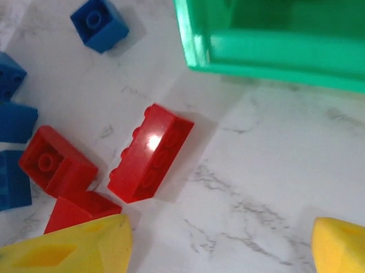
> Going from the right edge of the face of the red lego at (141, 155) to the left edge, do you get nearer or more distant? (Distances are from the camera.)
more distant
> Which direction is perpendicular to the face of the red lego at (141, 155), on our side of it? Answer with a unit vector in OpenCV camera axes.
[-0.40, -0.09, -0.91]
